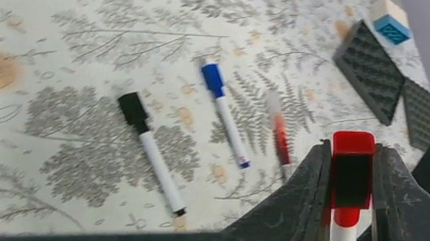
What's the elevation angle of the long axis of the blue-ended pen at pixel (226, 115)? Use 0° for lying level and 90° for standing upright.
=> 2 degrees.
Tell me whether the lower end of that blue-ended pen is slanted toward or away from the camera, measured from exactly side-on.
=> Toward the camera.
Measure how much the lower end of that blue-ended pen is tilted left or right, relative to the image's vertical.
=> 19 degrees right.
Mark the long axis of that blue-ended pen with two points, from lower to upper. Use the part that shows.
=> (244, 168) and (208, 62)
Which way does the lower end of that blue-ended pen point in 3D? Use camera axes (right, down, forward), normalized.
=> x=0.31, y=0.94, z=-0.14
